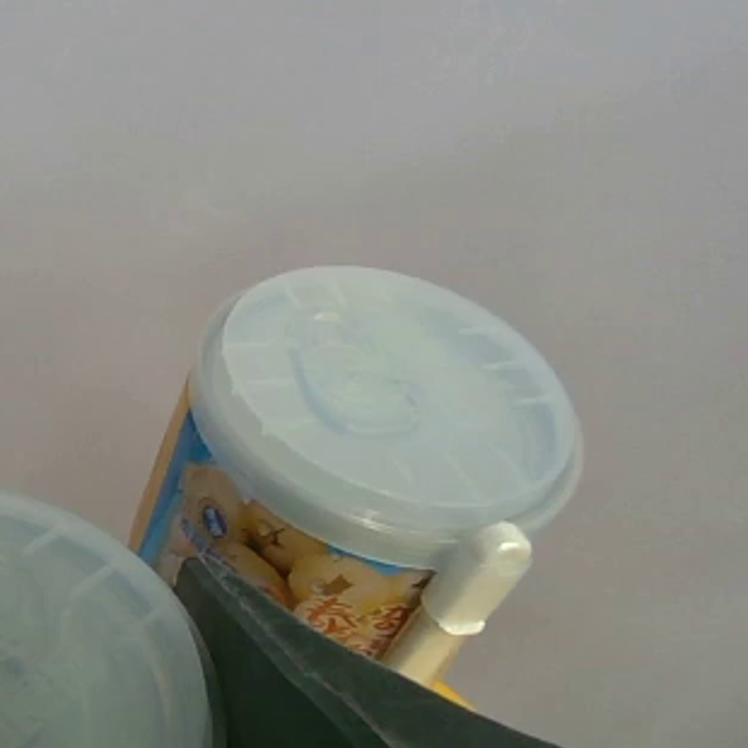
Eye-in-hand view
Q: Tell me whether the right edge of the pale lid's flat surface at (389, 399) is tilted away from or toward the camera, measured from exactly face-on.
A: away from the camera
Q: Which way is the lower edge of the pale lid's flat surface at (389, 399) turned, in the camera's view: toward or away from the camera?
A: toward the camera
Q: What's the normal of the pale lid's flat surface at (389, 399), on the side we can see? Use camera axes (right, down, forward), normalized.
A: x=0.35, y=-0.72, z=-0.60
